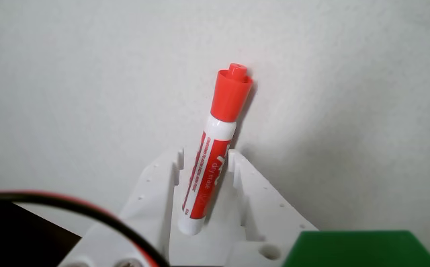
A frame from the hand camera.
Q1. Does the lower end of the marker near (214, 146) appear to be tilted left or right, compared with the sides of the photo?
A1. left

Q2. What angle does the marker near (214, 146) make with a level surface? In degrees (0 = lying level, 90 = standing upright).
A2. 1°

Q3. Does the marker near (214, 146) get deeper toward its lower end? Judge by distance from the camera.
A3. yes

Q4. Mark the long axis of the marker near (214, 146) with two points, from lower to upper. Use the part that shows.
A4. (187, 234) and (240, 64)

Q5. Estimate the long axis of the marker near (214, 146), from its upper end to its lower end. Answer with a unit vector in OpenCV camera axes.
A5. x=-0.25, y=0.83, z=0.51

